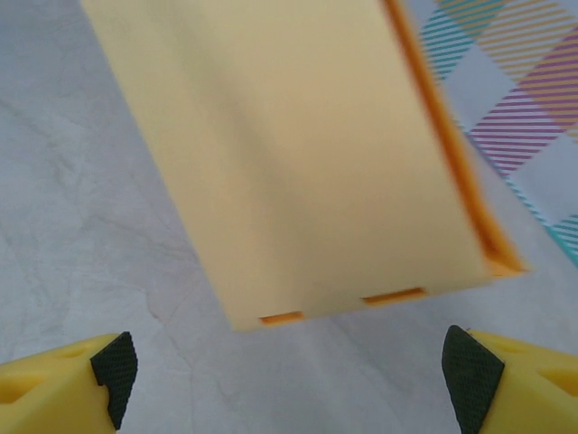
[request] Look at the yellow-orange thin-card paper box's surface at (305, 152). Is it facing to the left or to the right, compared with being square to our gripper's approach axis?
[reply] left
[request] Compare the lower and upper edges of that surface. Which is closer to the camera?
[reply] upper
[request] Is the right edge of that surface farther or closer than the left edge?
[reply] closer
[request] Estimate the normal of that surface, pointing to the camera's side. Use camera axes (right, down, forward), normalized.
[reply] x=-0.45, y=0.28, z=-0.85
